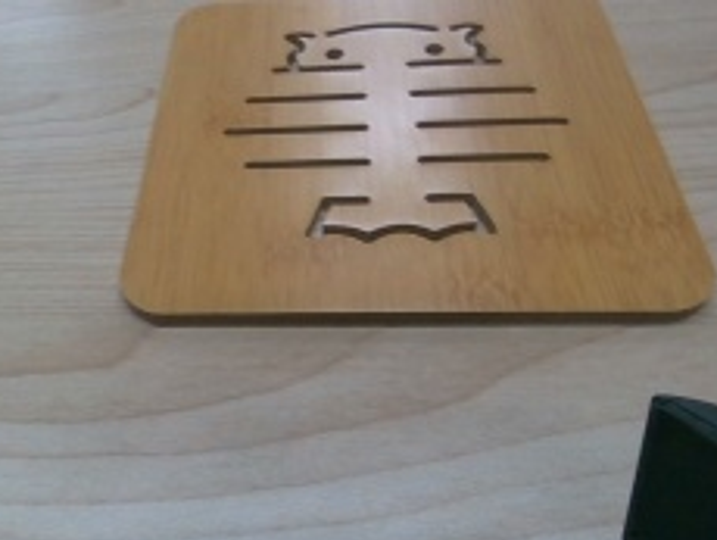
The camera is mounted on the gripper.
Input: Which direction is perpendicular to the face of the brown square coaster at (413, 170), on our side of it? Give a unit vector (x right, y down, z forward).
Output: (0.05, -0.66, -0.75)
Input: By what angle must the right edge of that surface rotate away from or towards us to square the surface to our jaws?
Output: turn it 6° away from us
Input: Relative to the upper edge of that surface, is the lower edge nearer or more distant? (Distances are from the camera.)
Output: nearer
